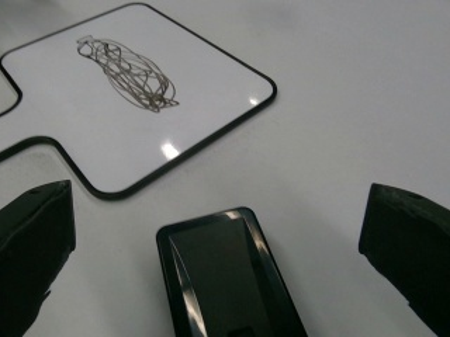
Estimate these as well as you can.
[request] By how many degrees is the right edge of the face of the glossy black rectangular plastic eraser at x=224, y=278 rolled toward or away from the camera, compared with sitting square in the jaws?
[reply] 4° toward.
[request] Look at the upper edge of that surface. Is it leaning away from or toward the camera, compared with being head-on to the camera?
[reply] Away.
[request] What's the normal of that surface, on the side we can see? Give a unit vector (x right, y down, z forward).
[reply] x=0.04, y=-0.59, z=-0.80
